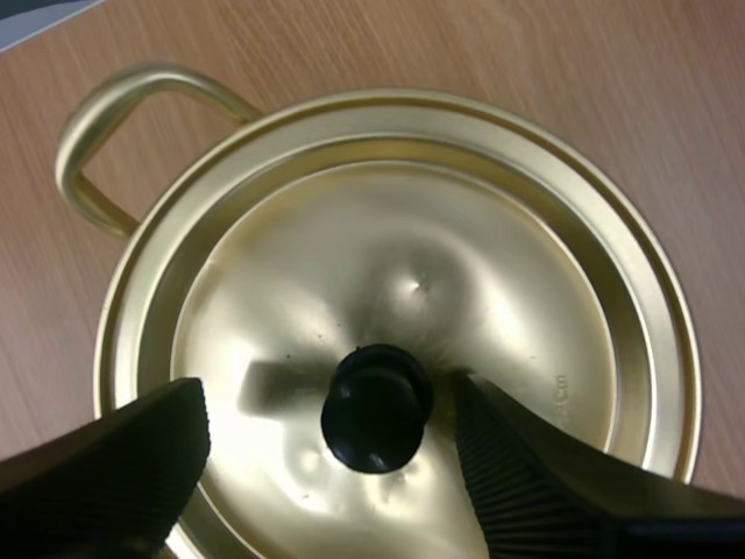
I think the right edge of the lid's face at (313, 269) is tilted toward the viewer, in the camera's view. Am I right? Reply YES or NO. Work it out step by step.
Normal (right, down, forward): (-0.13, 0.03, -0.99)
Result: YES

